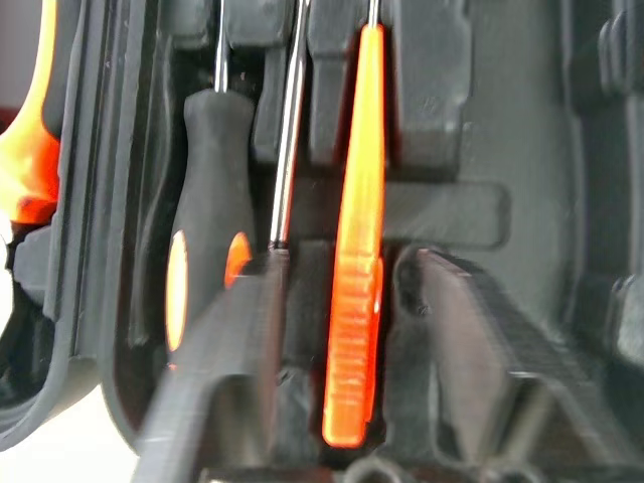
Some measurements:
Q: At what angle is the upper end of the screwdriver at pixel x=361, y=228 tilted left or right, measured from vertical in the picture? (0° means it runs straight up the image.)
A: 4 degrees right.
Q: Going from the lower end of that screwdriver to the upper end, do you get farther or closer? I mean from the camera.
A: Farther.
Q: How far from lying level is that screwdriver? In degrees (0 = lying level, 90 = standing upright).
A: 4 degrees.
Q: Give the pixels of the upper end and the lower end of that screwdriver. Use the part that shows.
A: x=375, y=0 and x=345, y=448
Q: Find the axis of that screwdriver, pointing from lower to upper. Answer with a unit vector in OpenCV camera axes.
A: (0.08, -0.99, 0.11)
